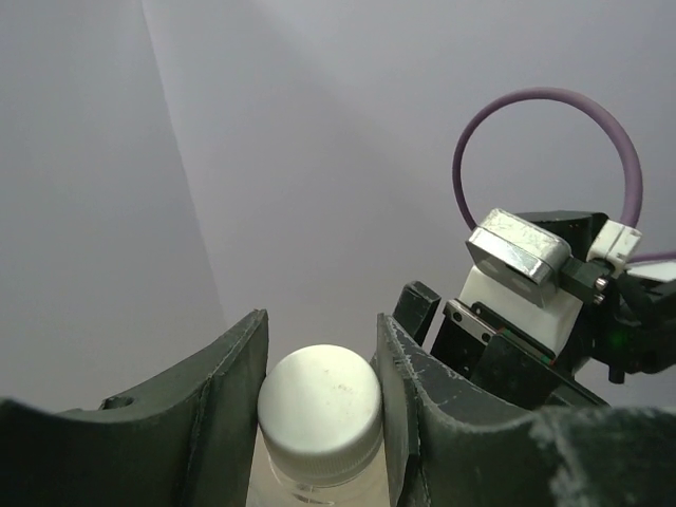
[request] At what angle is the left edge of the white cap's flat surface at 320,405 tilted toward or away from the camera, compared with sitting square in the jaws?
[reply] 8° away from the camera
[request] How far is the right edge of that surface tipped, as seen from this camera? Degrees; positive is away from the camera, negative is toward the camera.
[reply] -10
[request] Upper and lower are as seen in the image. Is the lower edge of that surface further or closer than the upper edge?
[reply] closer
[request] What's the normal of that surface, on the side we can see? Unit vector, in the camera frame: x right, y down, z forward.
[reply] x=-0.13, y=-0.70, z=-0.70
